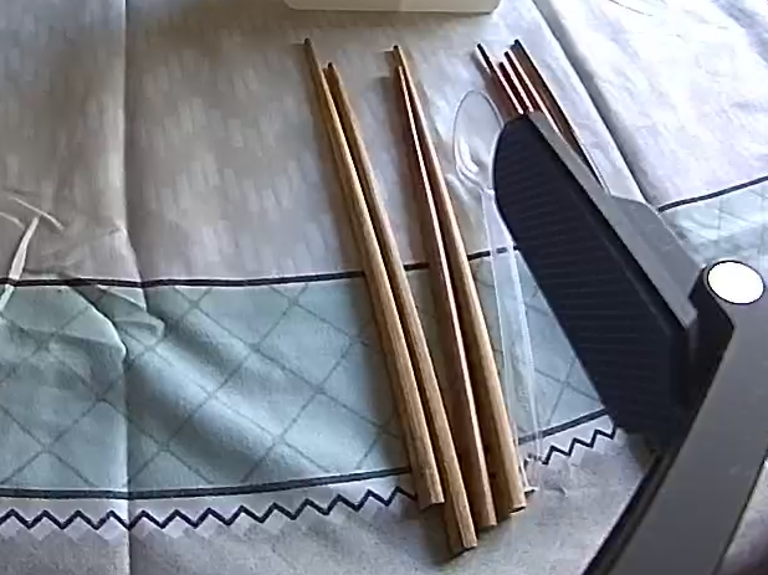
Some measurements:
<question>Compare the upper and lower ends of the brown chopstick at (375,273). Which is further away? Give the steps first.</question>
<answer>Ends: lower (435,505); upper (306,39)
Axis, upper to lower (right, down, forward): [0.25, 0.85, -0.47]
Result: upper</answer>
